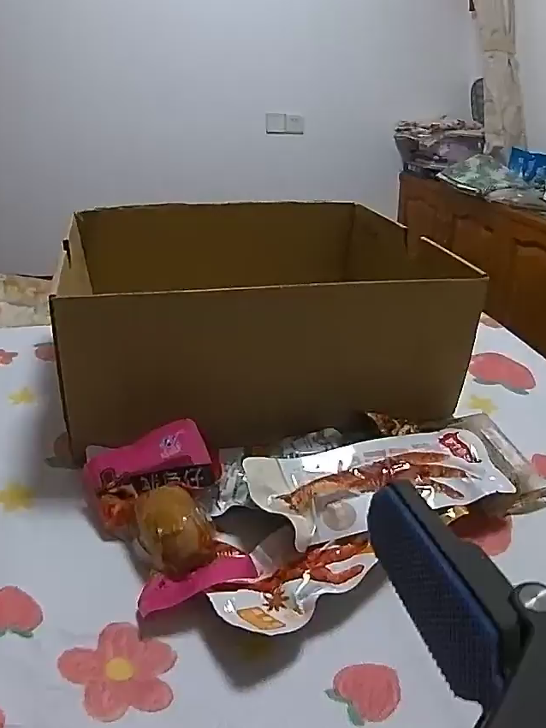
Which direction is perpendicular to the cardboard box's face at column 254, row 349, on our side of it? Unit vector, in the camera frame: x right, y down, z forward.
[0.28, 0.53, -0.80]

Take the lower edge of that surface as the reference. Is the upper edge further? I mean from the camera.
No

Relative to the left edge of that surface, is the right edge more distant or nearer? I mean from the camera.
More distant

